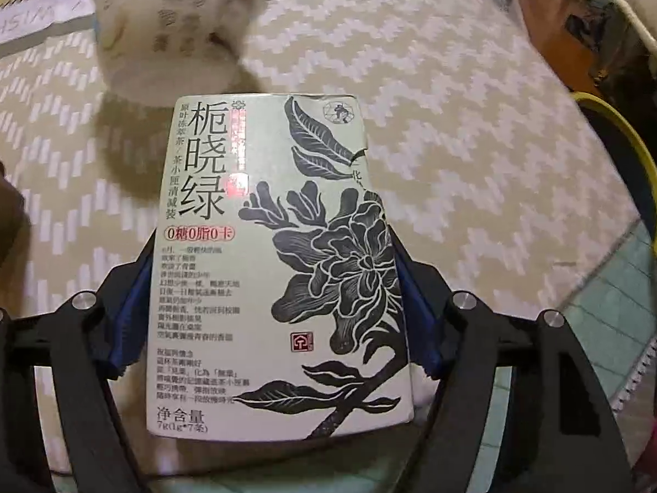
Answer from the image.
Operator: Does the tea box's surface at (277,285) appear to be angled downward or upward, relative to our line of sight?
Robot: Up
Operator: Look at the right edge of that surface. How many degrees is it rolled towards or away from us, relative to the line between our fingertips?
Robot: 2 degrees away
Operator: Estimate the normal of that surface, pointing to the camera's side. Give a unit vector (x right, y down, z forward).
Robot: (0.19, -0.37, -0.91)
